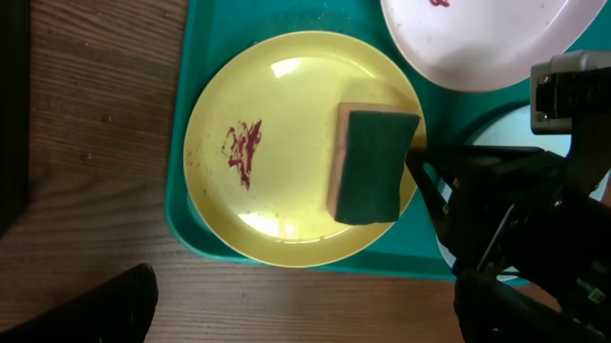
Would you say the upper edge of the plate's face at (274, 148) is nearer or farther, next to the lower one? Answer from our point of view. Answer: nearer
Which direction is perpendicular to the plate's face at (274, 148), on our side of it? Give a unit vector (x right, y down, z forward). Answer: (0.19, 0.34, -0.92)
